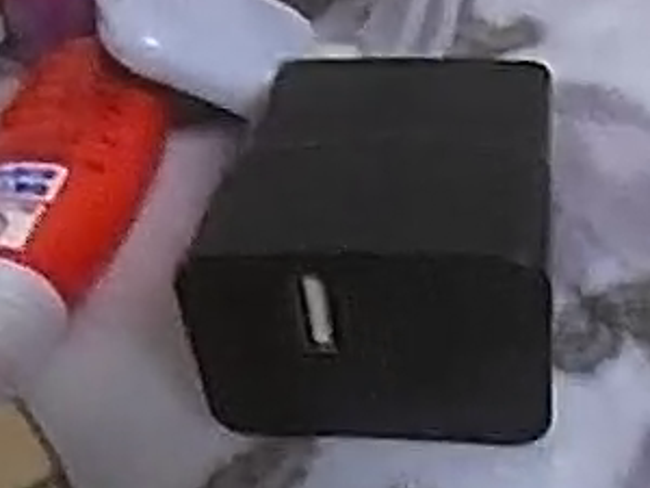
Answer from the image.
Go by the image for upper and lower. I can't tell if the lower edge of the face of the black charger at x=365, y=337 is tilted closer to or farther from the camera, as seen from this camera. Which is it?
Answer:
Farther from the camera
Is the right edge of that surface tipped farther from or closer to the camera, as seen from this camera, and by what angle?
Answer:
11° closer to the camera
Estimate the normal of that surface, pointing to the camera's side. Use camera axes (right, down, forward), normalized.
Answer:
(-0.17, 0.53, -0.83)
